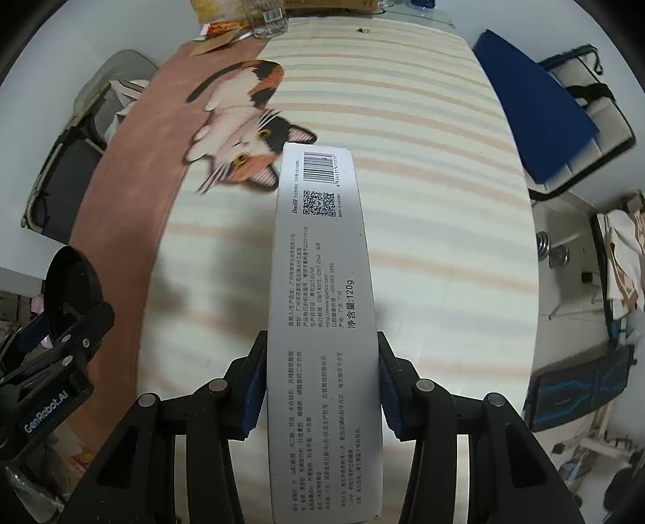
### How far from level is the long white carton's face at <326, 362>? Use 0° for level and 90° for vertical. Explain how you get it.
Normal (right, down, forward): x=0.15, y=-0.46, z=-0.87
Up: x=-0.08, y=-0.23, z=-0.97
Result: 20 deg.

